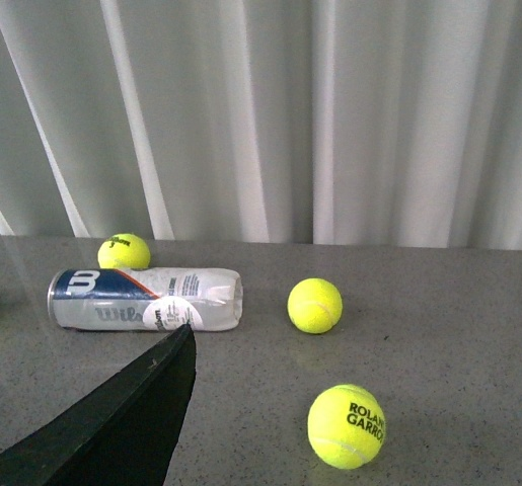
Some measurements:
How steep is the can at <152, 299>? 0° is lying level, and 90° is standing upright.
2°
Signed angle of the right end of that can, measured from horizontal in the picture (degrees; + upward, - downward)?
1
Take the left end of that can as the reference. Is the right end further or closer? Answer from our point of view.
Closer
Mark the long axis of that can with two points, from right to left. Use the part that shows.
<241, 297> and <47, 302>
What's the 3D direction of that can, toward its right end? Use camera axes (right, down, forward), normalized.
x=0.99, y=-0.02, z=-0.14
